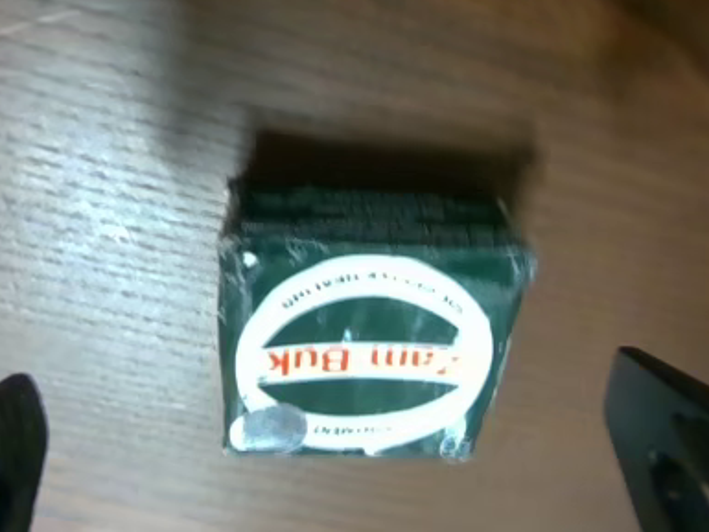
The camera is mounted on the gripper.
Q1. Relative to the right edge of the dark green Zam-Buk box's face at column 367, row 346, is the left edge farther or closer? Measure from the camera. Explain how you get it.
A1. Normal (right, down, forward): (0.11, 0.53, -0.84)
Result: Closer

